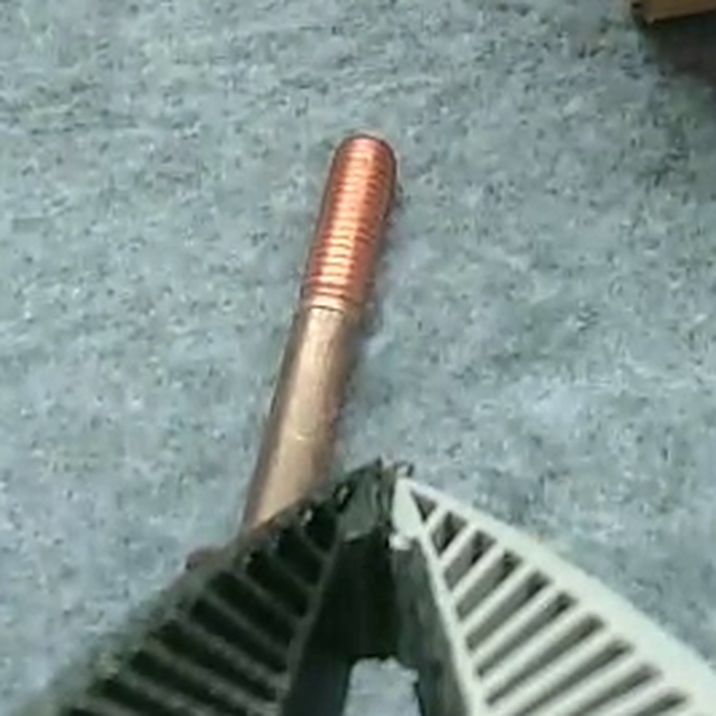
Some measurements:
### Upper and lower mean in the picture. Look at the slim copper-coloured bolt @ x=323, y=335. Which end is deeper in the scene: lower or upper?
The upper end

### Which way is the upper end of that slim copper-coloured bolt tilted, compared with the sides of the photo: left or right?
Right

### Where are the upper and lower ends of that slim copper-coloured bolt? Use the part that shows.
x=374, y=137 and x=272, y=536

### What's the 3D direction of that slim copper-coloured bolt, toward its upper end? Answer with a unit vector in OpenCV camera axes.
[0.21, -0.90, 0.39]

